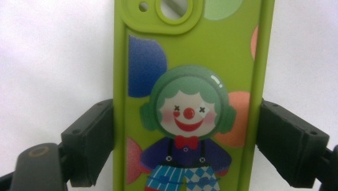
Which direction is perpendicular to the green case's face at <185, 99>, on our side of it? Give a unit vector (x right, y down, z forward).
[0.01, 0.16, -0.99]
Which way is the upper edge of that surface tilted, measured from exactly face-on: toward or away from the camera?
toward the camera
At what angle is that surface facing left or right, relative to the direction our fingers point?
0°
